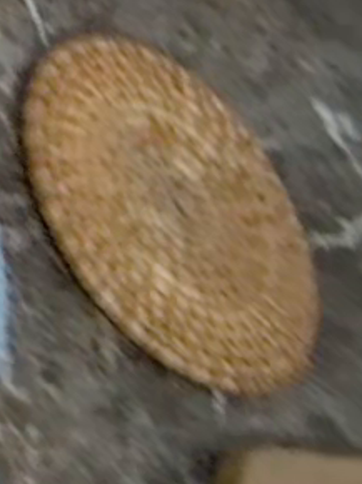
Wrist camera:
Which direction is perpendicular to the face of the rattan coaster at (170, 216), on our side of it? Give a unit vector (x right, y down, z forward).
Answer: x=0.80, y=-0.30, z=-0.53
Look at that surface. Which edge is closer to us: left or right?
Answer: The left edge.
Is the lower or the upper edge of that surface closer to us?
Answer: The lower edge.
